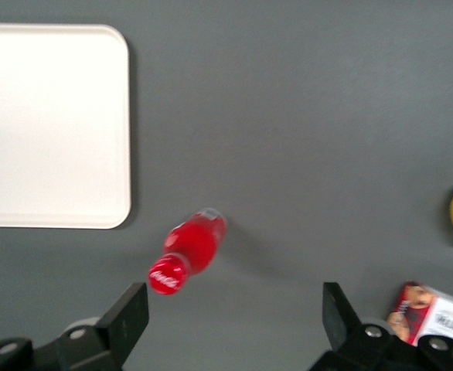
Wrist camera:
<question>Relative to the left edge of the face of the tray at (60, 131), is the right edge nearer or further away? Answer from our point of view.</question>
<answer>nearer</answer>
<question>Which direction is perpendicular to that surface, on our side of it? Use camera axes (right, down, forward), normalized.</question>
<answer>(-0.07, 0.11, -0.99)</answer>
